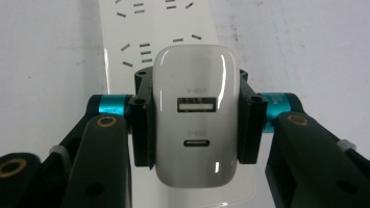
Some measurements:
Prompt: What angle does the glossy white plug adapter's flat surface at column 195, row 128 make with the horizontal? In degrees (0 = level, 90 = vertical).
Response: 20 degrees

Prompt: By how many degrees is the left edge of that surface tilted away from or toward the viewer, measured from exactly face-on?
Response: toward the viewer by 4 degrees

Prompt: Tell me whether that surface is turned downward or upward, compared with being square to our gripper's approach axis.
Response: upward

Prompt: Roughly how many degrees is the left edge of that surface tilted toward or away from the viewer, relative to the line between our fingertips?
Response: away from the viewer by 2 degrees

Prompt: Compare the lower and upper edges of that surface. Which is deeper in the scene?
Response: the lower edge

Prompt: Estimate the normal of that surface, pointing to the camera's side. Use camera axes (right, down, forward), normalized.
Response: [0.03, 0.11, -0.99]

